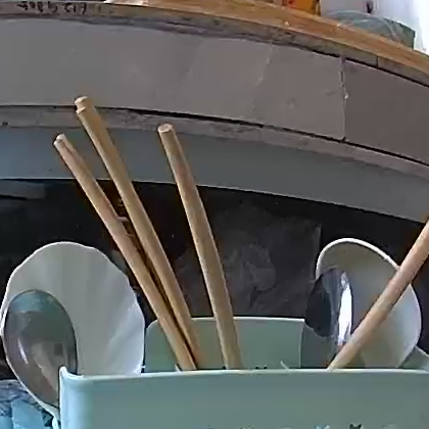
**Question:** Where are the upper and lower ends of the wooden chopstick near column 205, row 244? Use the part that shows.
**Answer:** column 163, row 123 and column 234, row 369

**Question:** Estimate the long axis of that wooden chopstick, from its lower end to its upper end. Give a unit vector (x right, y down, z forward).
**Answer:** [-0.20, -0.83, -0.52]

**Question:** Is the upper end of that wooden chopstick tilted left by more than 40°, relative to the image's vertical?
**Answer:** No

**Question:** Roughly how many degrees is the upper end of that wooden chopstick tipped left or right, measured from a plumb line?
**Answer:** 20° left

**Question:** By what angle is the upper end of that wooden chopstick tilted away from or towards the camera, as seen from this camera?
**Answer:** 35° towards the camera

